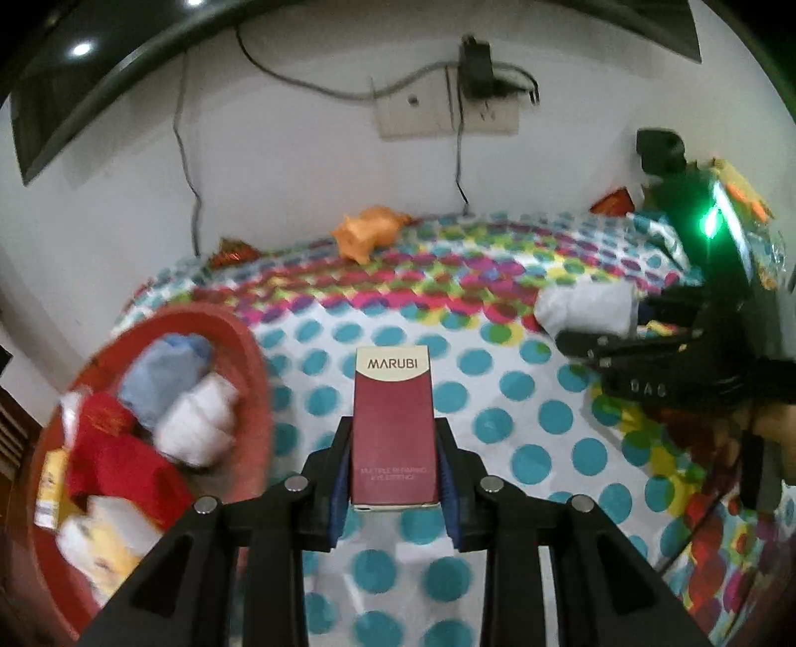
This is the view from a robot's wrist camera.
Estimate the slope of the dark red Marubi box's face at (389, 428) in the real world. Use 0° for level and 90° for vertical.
13 deg

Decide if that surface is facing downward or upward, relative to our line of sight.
up

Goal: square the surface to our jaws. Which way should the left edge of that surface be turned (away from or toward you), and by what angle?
turn it 2 deg toward me

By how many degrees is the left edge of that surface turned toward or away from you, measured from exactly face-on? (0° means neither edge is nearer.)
2 deg away

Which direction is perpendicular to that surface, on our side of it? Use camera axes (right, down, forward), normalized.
(0.00, -0.59, -0.81)

